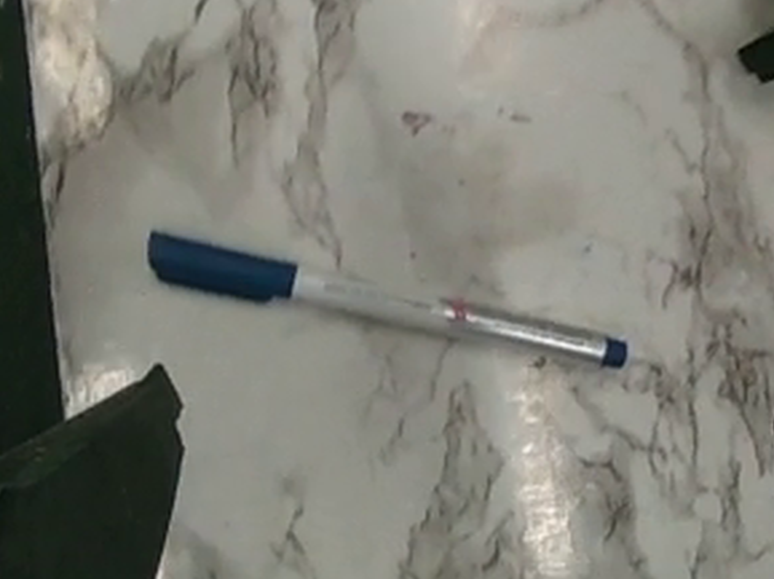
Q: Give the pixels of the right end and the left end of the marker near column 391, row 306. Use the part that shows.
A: column 627, row 353 and column 144, row 256
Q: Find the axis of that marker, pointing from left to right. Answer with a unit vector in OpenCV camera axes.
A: x=0.98, y=0.20, z=0.05
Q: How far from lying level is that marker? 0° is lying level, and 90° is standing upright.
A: 1 deg.
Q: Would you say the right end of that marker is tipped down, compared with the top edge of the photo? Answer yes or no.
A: Yes.
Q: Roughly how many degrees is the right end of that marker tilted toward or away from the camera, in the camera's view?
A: 3 deg away.
